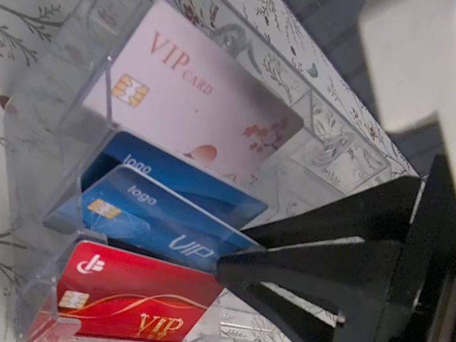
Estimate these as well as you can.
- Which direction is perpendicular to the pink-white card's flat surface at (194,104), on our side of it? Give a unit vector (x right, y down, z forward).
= [0.33, 0.71, -0.62]
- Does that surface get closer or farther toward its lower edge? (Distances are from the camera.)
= farther
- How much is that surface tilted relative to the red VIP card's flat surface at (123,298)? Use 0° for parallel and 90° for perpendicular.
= 11 deg
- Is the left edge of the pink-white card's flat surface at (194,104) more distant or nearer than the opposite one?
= nearer
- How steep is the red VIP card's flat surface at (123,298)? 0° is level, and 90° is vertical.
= 62 deg
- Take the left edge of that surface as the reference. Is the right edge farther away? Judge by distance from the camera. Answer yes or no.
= yes
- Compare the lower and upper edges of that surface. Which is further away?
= lower
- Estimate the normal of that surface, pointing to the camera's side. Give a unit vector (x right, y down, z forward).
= [0.46, 0.57, -0.67]
